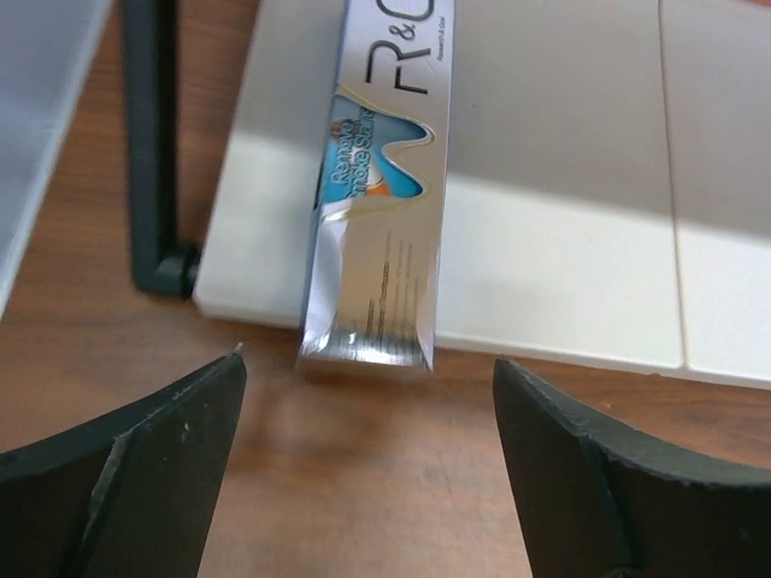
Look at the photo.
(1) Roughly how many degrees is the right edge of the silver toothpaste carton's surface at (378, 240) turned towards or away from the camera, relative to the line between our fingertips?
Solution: 7 degrees away from the camera.
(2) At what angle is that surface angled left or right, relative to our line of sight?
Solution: 7 degrees right.
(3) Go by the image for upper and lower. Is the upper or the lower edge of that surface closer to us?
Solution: The lower edge.
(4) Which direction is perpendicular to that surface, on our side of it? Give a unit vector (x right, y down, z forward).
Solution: (0.13, -0.30, -0.95)
